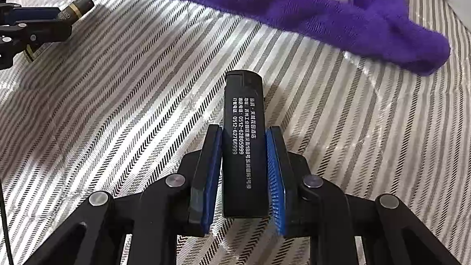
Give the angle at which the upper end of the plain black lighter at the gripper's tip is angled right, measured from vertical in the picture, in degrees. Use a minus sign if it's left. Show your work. Ends: upper (x=243, y=70); lower (x=245, y=218)
Result: 0
